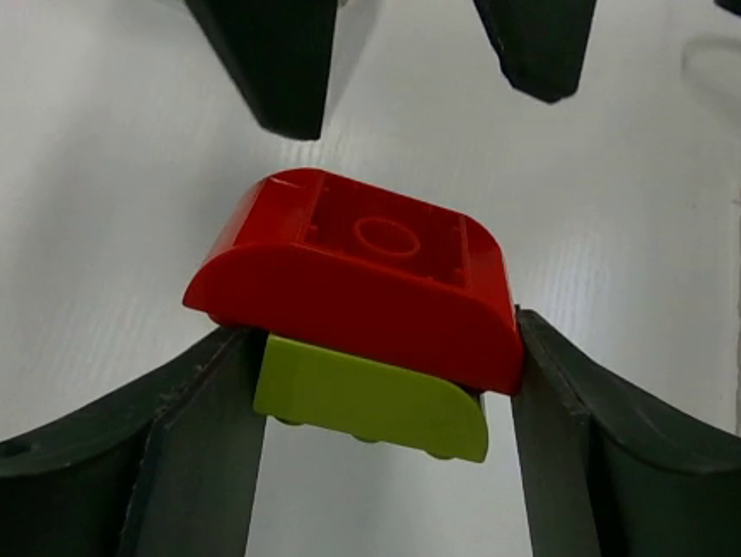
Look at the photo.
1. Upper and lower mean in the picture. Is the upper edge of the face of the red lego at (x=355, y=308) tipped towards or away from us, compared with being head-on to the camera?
towards us
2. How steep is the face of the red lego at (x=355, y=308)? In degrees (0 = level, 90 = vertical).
48 deg
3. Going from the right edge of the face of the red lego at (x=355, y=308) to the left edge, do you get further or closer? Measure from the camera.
further
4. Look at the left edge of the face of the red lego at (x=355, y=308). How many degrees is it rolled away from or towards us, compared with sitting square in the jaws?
away from us by 3 deg
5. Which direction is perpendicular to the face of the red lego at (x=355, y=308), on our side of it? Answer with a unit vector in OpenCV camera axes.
x=-0.10, y=0.52, z=-0.85
